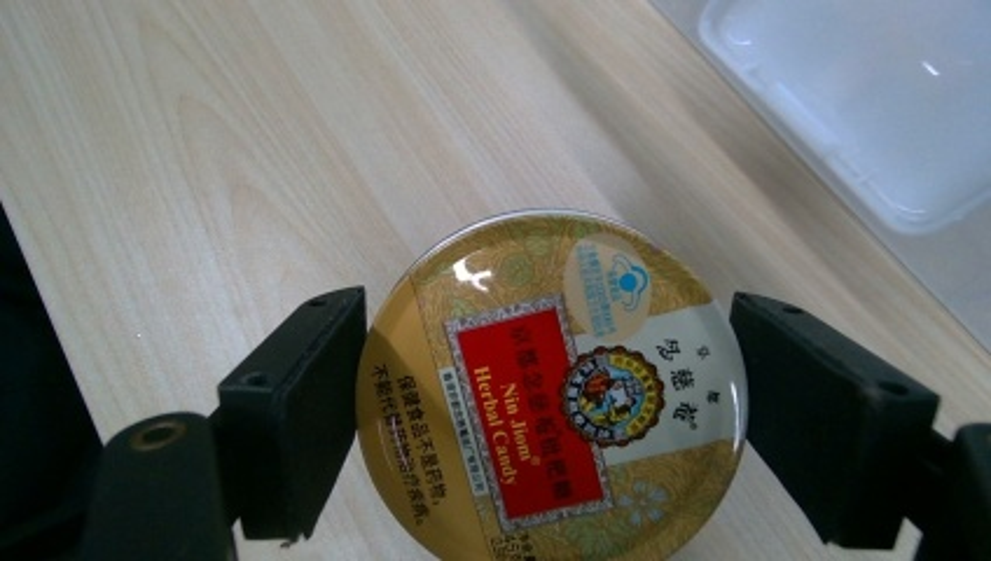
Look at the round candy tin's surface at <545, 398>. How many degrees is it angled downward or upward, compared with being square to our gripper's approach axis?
upward by 20 deg

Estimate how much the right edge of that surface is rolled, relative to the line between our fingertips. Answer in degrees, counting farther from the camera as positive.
-2

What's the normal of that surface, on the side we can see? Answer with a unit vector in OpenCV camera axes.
x=-0.02, y=-0.04, z=-1.00

